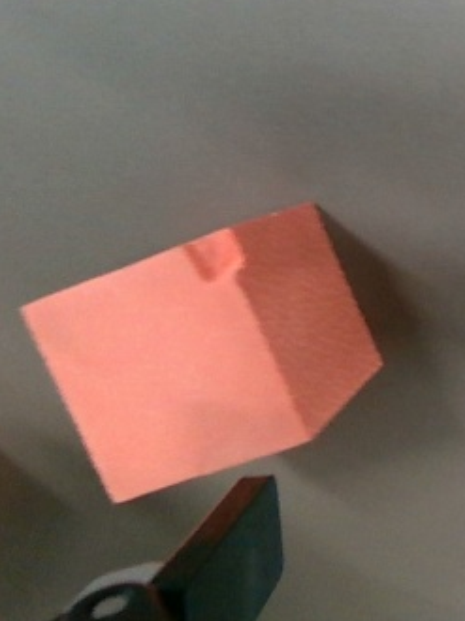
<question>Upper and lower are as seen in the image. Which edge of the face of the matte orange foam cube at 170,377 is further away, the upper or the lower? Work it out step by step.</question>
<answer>Normal (right, down, forward): [-0.48, 0.25, -0.84]
Result: lower</answer>
